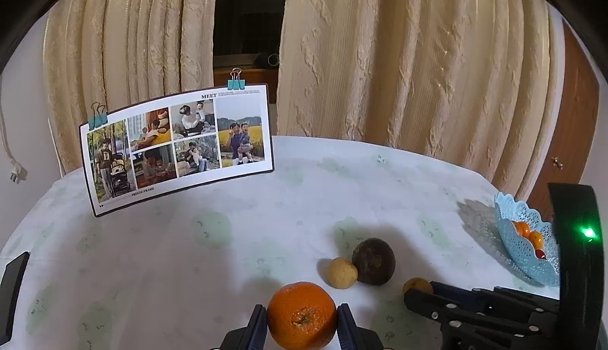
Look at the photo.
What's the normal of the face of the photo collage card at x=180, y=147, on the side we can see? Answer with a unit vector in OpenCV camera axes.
[0.46, 0.12, -0.88]
